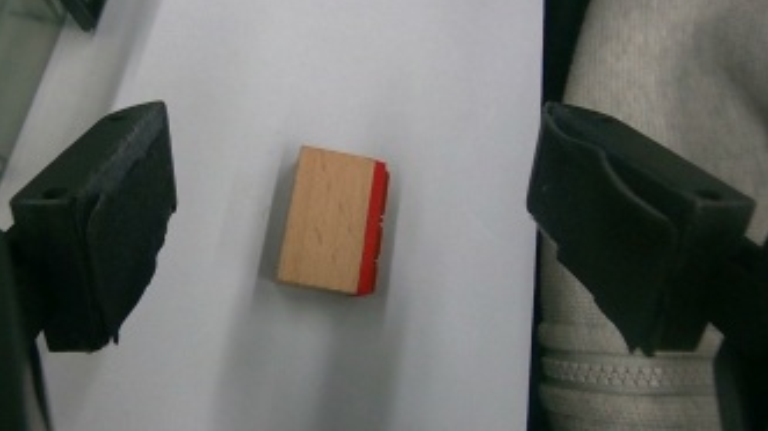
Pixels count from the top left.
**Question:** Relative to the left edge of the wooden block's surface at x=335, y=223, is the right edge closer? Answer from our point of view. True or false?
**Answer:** false

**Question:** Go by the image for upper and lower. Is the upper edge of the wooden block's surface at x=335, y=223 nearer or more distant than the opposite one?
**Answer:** more distant

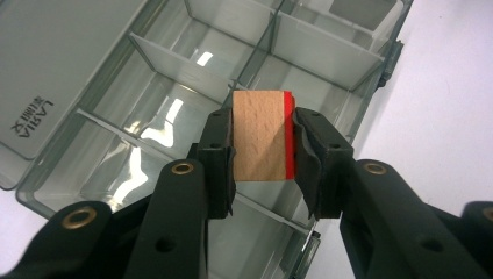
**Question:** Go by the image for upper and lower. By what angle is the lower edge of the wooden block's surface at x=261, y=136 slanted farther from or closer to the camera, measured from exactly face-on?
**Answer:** 2° closer

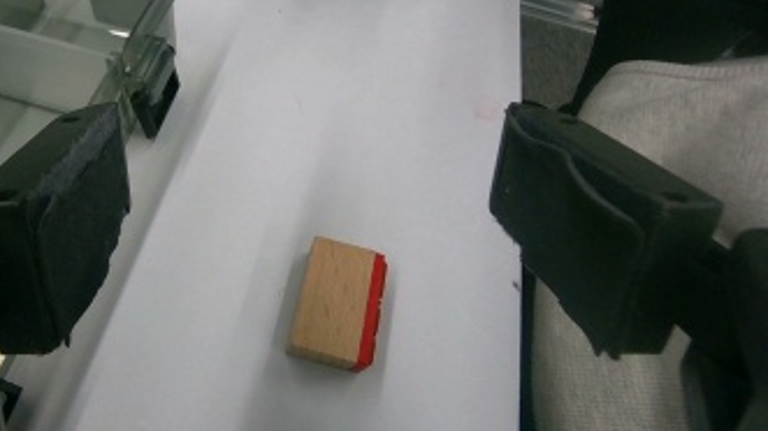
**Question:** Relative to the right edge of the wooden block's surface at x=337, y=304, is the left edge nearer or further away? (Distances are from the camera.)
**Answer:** nearer

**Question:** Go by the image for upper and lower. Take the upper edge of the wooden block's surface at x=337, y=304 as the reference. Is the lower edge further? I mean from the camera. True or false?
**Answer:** false

